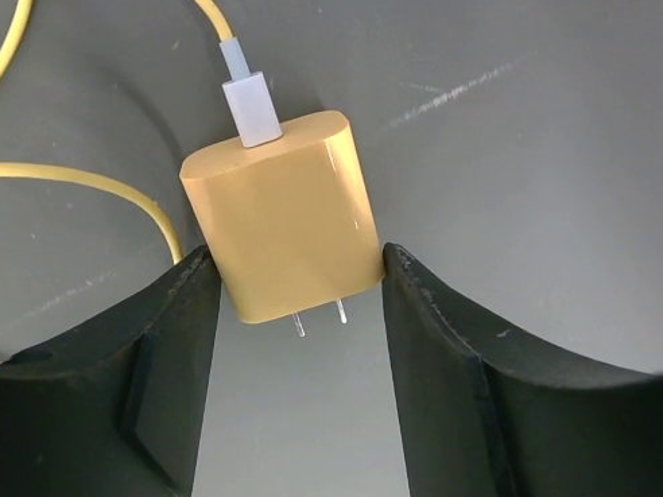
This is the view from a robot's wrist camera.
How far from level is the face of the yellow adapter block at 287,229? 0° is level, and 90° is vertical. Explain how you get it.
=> Normal (right, down, forward): [0.12, 0.42, -0.90]
Up: [0.16, 0.44, -0.88]
Result: 3 deg
